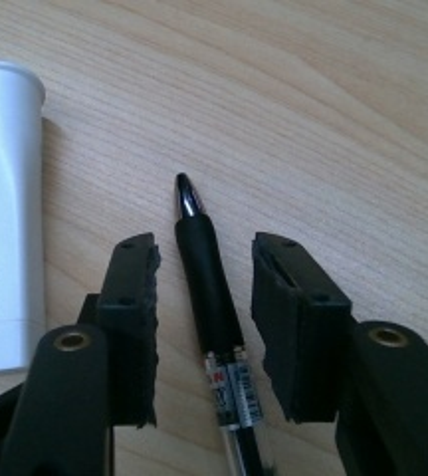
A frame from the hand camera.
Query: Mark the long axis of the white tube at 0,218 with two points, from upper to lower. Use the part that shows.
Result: 2,61 and 0,371
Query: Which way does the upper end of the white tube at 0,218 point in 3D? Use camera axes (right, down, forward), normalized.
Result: x=-0.15, y=-0.94, z=0.30
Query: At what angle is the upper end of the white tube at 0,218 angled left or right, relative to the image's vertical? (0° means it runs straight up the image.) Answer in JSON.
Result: {"direction": "none", "degrees": 0}
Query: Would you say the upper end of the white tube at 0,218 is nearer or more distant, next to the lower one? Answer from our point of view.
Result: more distant
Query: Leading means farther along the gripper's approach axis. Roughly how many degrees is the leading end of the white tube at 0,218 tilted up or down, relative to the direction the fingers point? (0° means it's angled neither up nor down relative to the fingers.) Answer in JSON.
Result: {"direction": "up", "degrees": 54}
